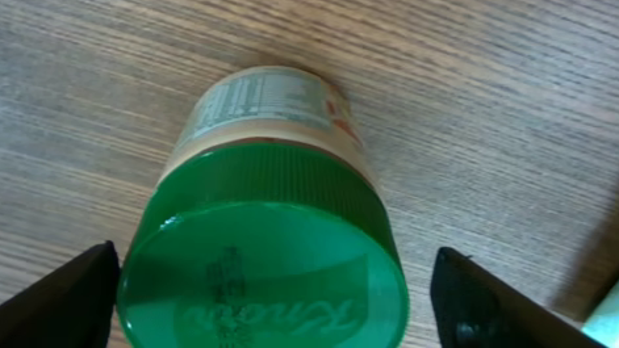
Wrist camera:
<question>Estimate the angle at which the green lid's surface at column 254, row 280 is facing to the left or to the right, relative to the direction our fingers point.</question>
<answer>To the right by 2 deg</answer>
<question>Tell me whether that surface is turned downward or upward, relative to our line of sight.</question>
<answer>Downward</answer>
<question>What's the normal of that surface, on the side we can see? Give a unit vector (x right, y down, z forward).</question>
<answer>(0.10, 0.45, -0.89)</answer>
